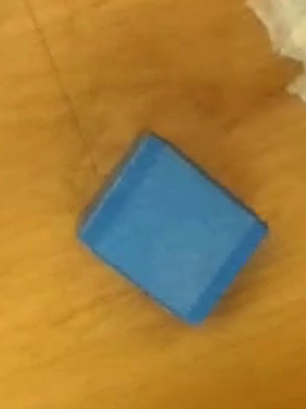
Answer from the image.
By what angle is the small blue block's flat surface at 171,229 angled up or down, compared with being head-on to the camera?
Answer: 9° down
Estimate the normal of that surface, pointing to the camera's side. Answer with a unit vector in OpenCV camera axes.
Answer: [-0.01, 0.13, -0.99]
